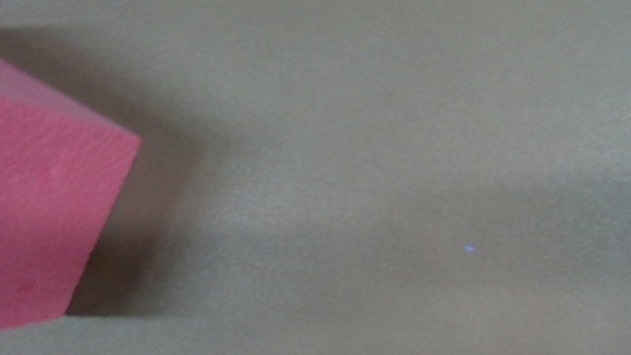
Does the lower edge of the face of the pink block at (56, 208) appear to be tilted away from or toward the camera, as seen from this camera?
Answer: Away.
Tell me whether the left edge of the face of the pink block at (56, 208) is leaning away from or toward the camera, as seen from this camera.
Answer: Toward.
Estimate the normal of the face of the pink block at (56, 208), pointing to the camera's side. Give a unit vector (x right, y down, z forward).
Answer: x=0.86, y=0.46, z=-0.21
